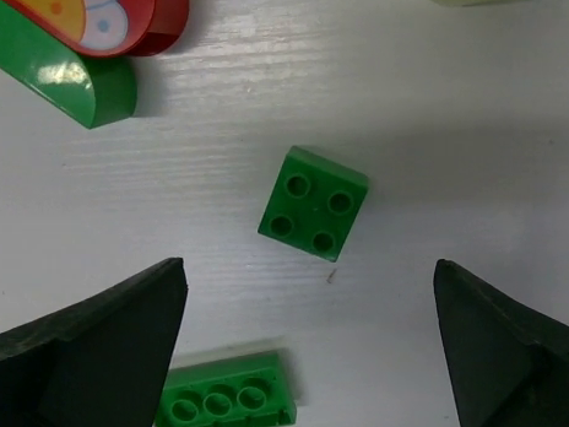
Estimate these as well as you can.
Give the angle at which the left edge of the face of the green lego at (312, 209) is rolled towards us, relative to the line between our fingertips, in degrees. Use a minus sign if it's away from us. 0
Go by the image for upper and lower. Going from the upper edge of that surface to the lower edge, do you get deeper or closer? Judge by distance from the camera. deeper
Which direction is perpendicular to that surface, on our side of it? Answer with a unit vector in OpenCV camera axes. [-0.09, 0.23, -0.97]
